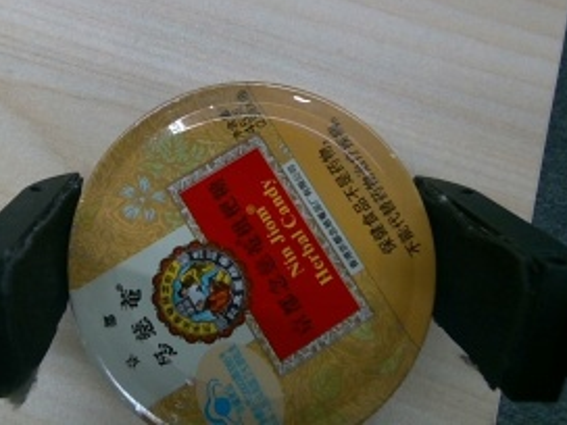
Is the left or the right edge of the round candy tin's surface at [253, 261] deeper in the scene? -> Right.
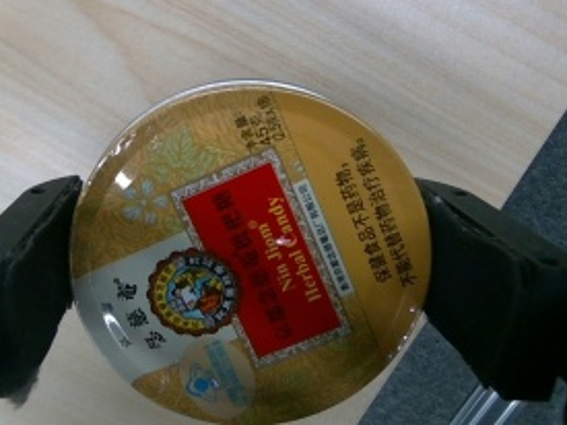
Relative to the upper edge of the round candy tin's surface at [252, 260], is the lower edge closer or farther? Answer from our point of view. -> Farther.
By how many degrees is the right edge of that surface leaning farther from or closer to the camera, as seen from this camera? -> Farther by 5 deg.
